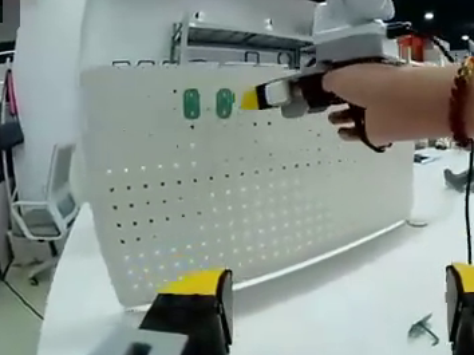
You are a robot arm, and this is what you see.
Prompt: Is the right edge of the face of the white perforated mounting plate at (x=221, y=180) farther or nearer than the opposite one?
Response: farther

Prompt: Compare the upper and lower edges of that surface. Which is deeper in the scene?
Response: lower

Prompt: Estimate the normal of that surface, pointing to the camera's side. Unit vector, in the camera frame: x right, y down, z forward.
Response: [0.36, 0.18, -0.91]

